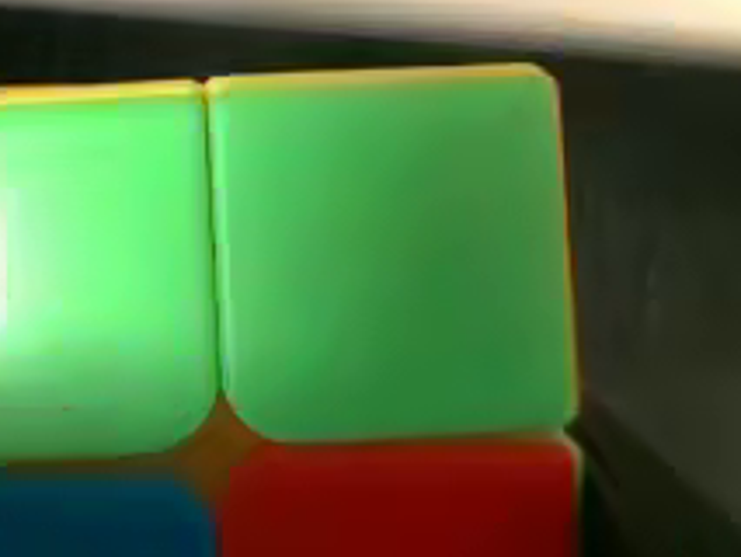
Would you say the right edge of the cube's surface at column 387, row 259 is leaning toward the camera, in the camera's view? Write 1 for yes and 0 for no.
0
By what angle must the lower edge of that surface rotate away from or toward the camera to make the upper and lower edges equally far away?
0°.
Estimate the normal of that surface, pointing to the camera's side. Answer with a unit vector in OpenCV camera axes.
[0.16, 0.02, -0.99]
